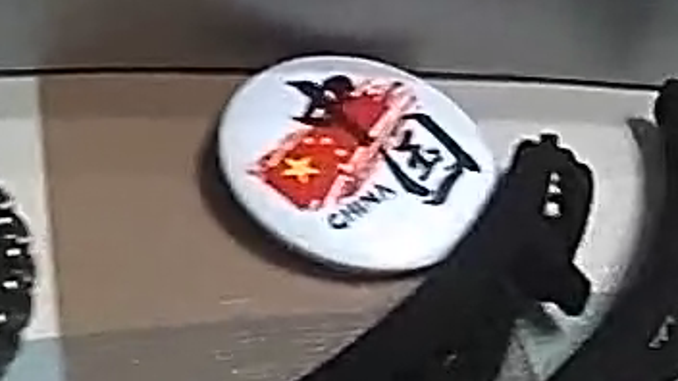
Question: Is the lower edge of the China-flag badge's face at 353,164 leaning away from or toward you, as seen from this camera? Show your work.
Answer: Normal (right, down, forward): [0.21, -0.63, -0.75]
Result: toward me

